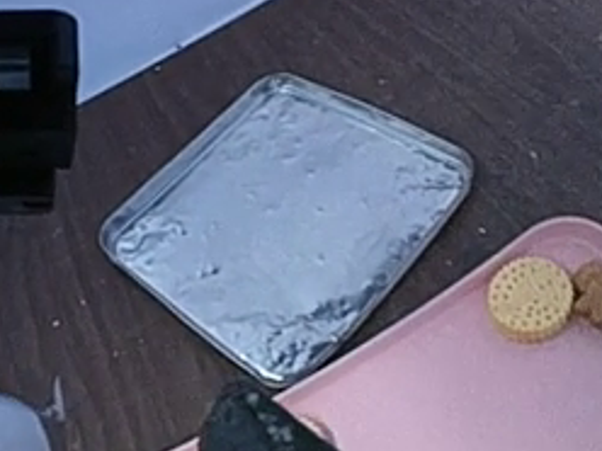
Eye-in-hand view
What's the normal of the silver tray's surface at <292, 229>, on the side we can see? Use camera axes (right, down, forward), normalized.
x=-0.19, y=-0.61, z=-0.77
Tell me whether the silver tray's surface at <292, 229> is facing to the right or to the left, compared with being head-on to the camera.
to the left
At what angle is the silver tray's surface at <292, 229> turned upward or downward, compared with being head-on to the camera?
38 deg upward
